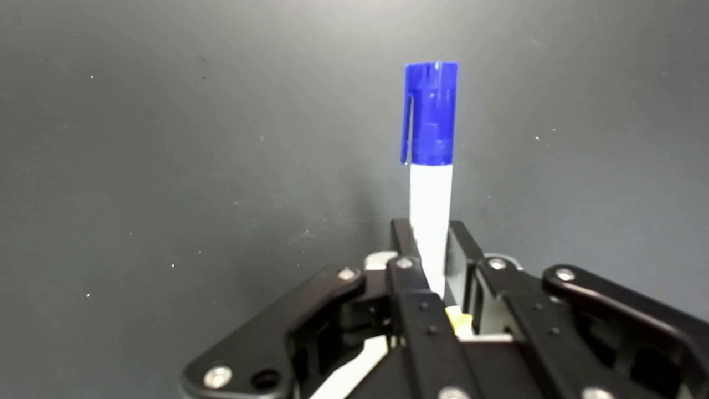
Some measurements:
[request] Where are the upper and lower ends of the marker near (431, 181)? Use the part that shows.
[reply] (433, 61) and (430, 297)
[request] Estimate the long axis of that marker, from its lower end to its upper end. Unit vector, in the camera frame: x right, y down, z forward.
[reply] [-0.02, -0.99, -0.17]
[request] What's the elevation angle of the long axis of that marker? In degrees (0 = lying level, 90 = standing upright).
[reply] 12°
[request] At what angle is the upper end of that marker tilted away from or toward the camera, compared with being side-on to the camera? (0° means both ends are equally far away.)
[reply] toward by 8°
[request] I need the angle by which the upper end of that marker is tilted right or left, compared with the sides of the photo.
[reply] right by 1°
